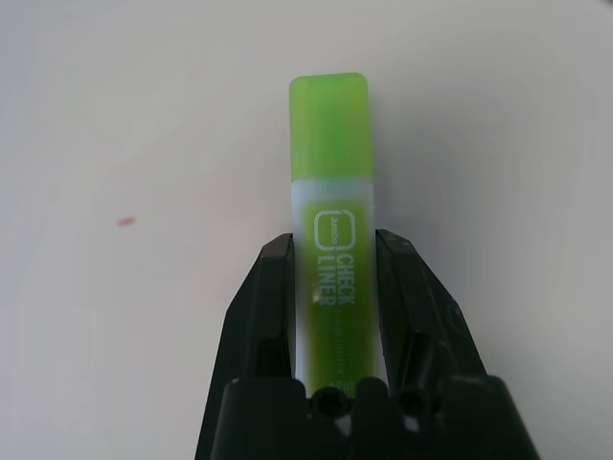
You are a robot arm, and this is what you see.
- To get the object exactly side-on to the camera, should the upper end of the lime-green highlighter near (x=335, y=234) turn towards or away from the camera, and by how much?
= turn it towards the camera by 6 degrees
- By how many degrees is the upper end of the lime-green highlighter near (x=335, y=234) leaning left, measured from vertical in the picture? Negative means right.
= 2
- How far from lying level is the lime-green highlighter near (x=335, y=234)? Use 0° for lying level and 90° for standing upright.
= 0 degrees
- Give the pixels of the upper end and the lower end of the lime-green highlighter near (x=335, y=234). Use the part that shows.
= (x=328, y=74) and (x=342, y=394)
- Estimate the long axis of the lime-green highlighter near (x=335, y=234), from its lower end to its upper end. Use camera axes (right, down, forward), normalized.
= [-0.04, -0.99, 0.09]
